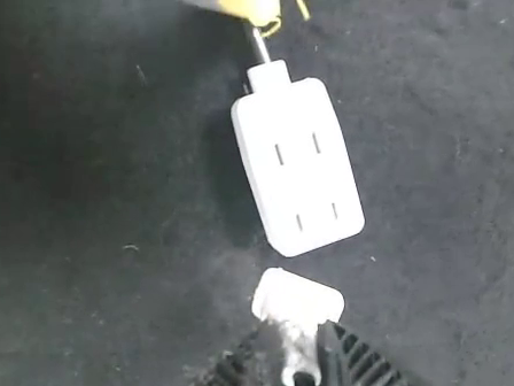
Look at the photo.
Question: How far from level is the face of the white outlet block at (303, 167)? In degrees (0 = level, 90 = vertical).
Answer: 10°

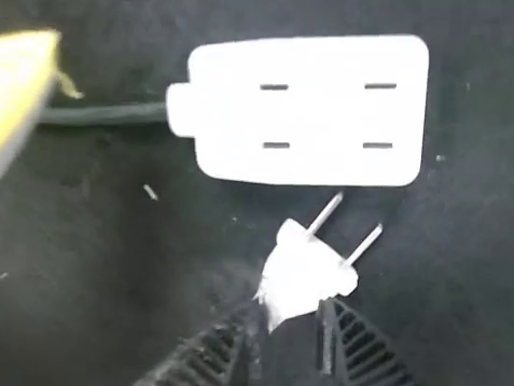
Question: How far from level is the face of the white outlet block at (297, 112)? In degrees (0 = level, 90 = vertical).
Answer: 3°

